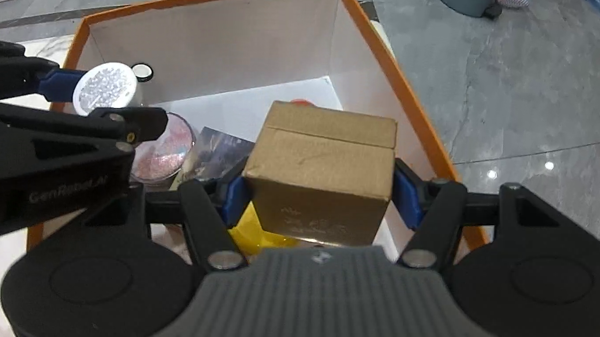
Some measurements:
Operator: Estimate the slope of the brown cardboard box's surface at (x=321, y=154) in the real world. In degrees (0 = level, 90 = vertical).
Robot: 7°
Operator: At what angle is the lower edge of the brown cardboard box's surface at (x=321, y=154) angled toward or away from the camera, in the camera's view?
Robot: toward the camera by 33°
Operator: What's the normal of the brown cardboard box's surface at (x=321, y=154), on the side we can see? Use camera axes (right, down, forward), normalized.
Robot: [-0.07, -0.52, -0.85]
